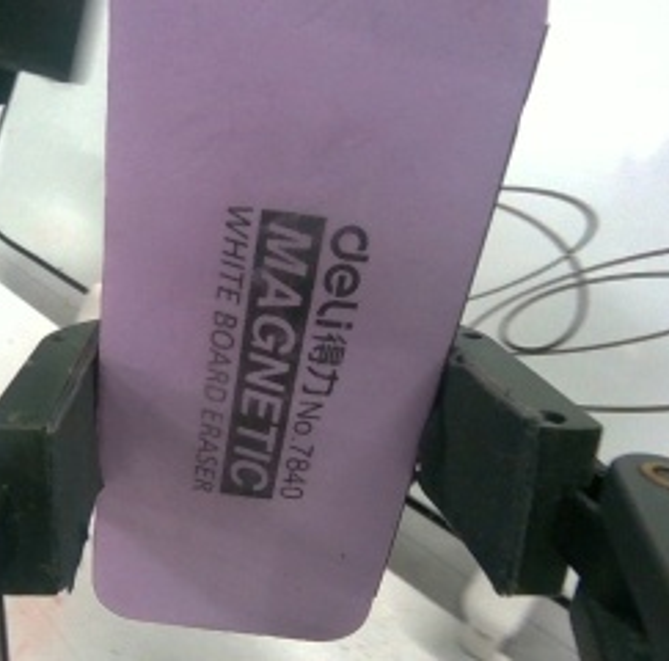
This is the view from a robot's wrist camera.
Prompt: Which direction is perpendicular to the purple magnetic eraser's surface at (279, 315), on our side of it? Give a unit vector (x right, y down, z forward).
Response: (0.23, 0.33, -0.92)

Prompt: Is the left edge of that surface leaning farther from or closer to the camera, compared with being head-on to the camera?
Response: Closer

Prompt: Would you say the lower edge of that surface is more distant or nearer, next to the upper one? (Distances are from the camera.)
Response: More distant

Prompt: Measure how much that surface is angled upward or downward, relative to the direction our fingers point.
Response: Down by 1 deg

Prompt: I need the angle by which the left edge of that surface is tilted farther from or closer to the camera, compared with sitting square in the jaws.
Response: Closer by 2 deg

